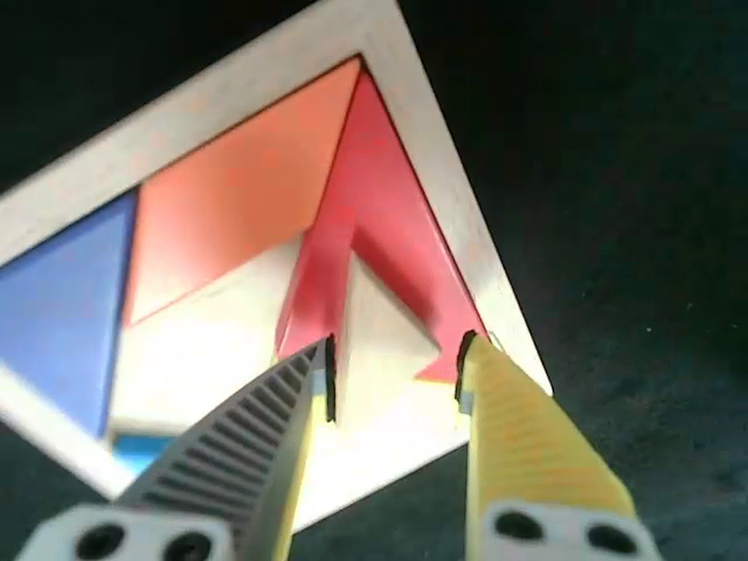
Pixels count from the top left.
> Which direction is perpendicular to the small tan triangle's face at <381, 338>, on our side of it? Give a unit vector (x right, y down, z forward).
(0.18, 0.42, -0.89)
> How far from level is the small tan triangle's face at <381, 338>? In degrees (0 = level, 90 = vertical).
4°
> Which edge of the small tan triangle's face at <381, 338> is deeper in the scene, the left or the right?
Right
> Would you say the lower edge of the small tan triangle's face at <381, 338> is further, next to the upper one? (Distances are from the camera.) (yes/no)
Yes
